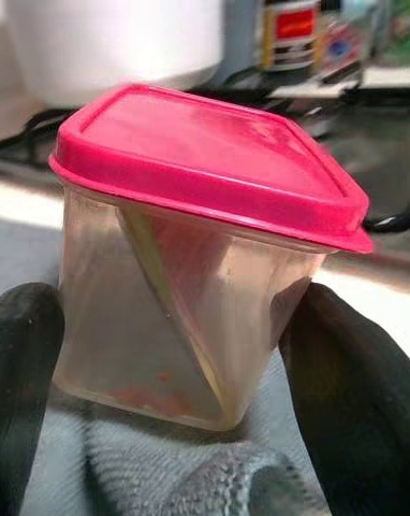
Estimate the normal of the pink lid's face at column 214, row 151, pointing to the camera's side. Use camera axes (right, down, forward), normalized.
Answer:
[0.25, -0.86, -0.44]
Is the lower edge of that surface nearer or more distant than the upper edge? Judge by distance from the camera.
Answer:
nearer
